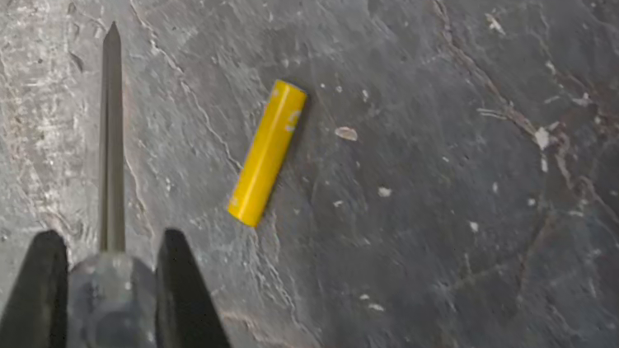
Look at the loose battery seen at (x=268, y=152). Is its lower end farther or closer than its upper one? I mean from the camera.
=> farther
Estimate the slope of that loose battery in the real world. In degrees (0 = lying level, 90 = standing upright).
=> 0°
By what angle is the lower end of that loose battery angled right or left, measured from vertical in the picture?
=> 21° left
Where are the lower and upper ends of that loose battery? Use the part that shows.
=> (x=241, y=222) and (x=294, y=84)
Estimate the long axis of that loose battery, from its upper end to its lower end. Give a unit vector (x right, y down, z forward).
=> x=-0.41, y=0.90, z=0.14
